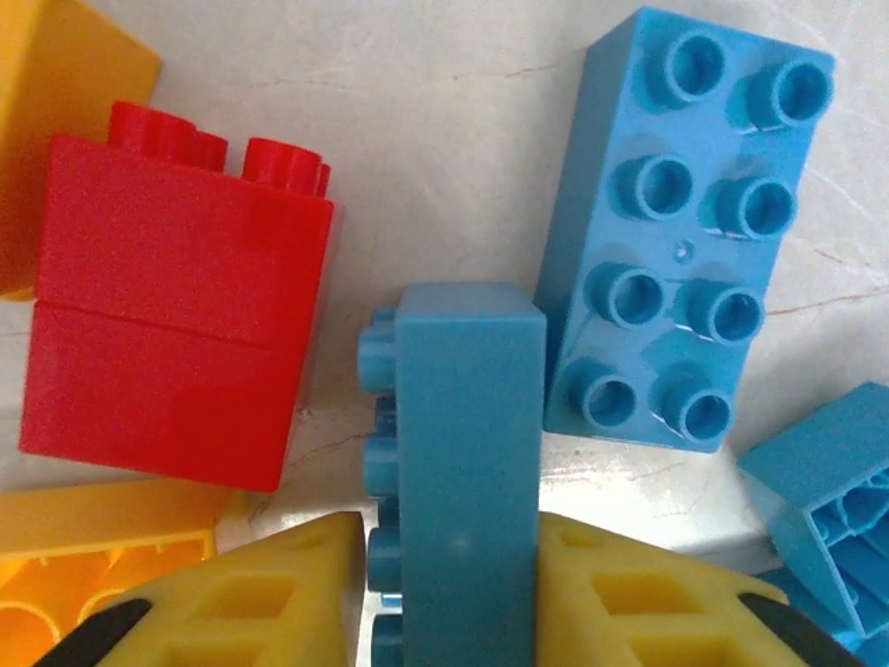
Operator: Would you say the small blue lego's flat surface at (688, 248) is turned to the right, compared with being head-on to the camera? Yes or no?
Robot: yes
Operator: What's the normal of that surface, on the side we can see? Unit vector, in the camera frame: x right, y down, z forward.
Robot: [0.12, 0.20, -0.97]
